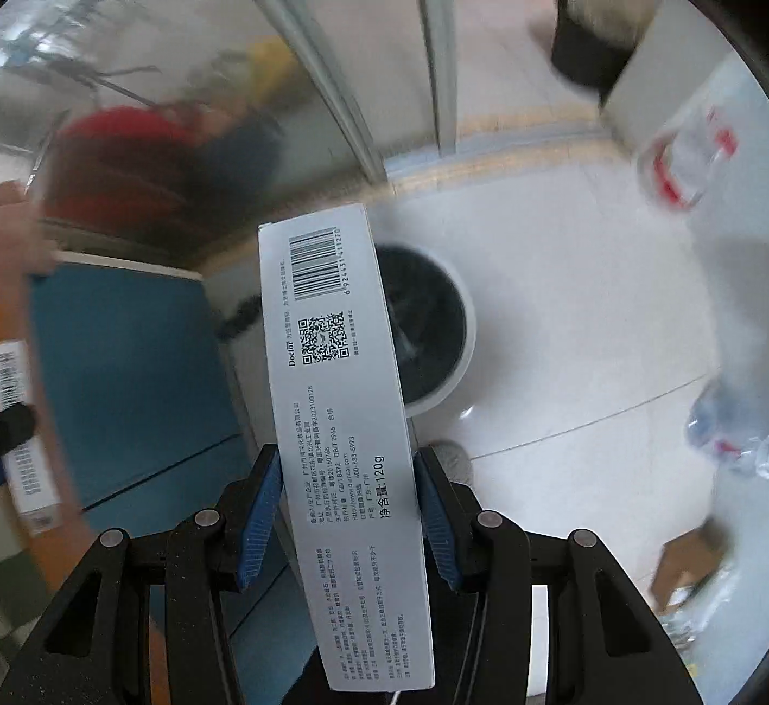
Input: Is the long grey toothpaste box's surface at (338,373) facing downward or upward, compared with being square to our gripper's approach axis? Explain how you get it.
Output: Normal (right, down, forward): [0.06, -0.31, -0.95]
Fingers: [-0.11, -0.21, 0.97]
Result: up
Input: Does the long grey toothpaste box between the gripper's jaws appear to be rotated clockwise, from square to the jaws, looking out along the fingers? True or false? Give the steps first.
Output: Ends: upper (308,209); lower (382,697)
Axis, lower to upper (right, down, forward): [-0.18, -0.95, 0.26]
Fingers: [-0.11, -0.21, 0.97]
Result: false
